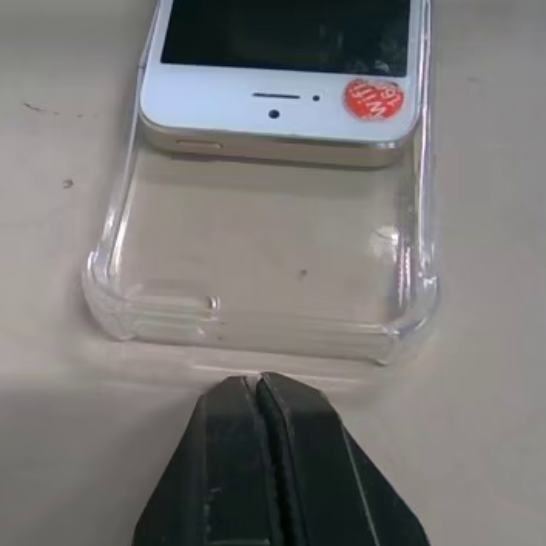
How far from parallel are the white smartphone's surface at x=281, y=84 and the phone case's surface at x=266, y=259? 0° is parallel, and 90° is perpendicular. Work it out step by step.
Normal (right, down, forward): (0.05, -0.56, -0.83)
Other normal: (0.07, -0.48, -0.88)
Result: 5°
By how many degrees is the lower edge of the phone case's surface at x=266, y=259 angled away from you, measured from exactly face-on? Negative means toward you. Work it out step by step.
Normal (right, down, forward): (0.07, -0.48, -0.88)
Result: -30
